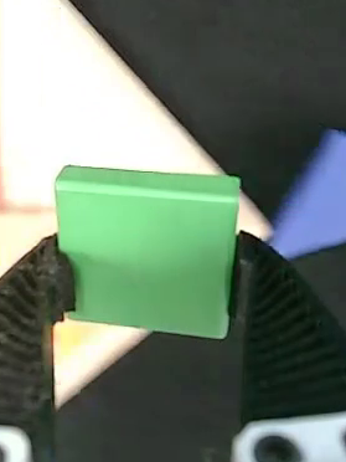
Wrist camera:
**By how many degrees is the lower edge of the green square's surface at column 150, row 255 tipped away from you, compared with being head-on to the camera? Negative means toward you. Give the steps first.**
Normal (right, down, forward): [-0.08, 0.48, -0.87]
Result: 32

